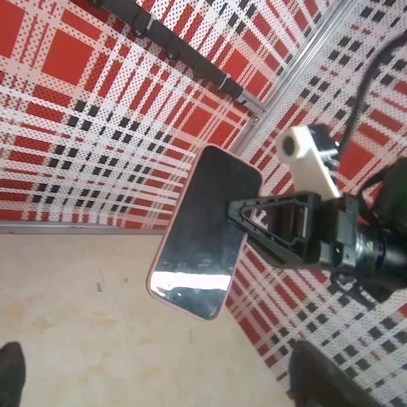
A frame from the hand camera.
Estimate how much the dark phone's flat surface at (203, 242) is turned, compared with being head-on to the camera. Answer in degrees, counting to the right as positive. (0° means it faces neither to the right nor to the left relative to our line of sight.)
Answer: 21
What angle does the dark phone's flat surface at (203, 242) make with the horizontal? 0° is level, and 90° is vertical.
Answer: 50°
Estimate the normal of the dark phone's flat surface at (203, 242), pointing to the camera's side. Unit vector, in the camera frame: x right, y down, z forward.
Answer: (0.36, -0.19, -0.91)
